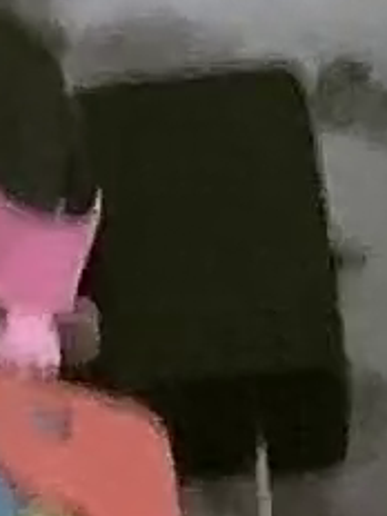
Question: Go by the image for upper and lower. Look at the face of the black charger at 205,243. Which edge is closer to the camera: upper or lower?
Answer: the lower edge

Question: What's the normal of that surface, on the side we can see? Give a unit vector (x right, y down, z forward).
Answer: [-0.02, -0.55, -0.83]

